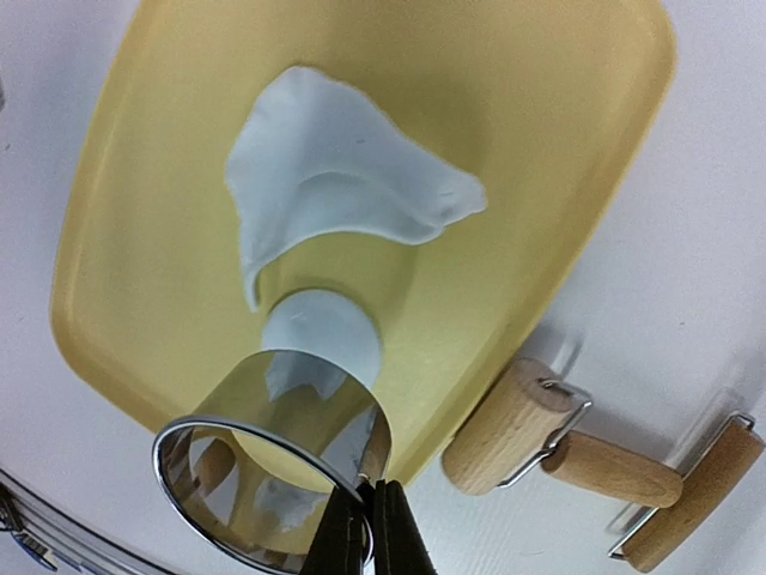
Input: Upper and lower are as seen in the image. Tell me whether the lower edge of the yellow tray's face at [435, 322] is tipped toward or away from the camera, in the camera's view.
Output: away
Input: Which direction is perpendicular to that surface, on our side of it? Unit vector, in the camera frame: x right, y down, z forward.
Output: x=-0.11, y=0.27, z=-0.96
